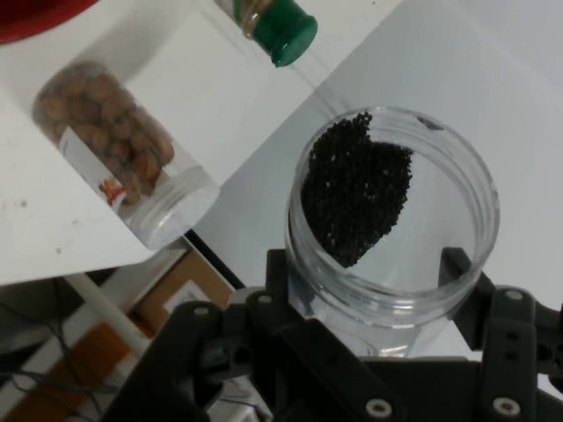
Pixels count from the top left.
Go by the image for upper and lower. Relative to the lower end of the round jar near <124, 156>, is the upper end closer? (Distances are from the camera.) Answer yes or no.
no
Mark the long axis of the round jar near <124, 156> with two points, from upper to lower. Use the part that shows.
<53, 77> and <189, 228>
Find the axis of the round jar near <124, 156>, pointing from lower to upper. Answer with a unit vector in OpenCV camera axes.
[-0.68, -0.72, 0.14]
